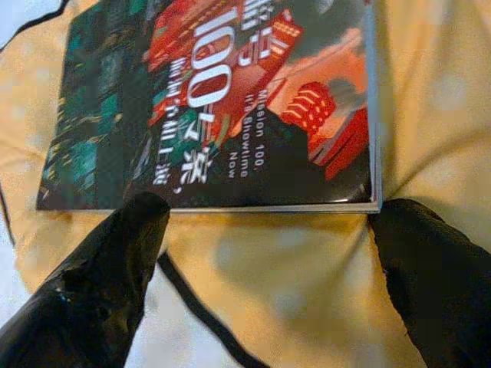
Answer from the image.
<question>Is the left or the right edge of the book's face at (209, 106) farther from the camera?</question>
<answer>Left.</answer>
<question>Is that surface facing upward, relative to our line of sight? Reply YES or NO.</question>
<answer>YES</answer>
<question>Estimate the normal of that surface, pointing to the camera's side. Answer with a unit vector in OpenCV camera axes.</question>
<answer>x=-0.55, y=-0.16, z=-0.82</answer>
